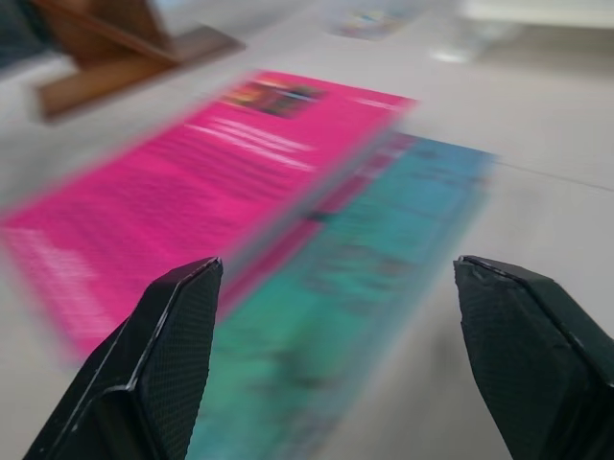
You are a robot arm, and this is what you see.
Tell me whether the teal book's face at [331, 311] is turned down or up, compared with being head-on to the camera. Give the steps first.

Normal (right, down, forward): (-0.21, -0.76, -0.61)
Result: Up.

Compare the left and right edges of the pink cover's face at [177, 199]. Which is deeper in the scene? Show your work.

Normal (right, down, forward): (-0.19, -0.69, -0.70)
Result: Left.

